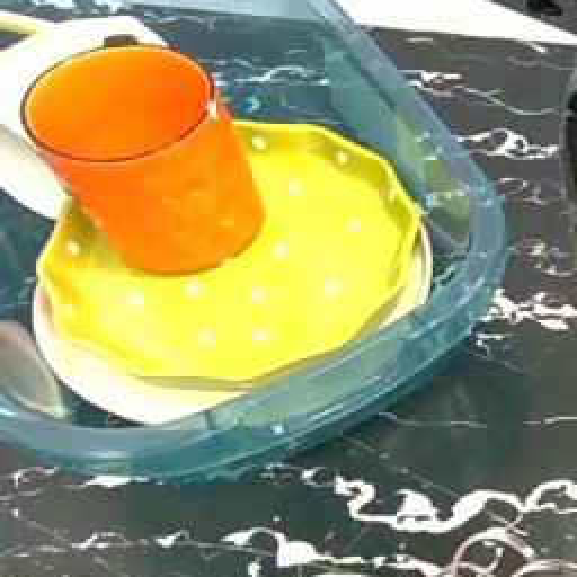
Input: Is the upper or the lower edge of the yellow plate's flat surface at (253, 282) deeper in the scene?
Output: the upper edge
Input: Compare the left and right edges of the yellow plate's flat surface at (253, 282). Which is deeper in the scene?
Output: the left edge
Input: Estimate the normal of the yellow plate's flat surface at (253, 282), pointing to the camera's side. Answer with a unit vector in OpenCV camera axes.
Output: x=-0.25, y=-0.63, z=-0.73
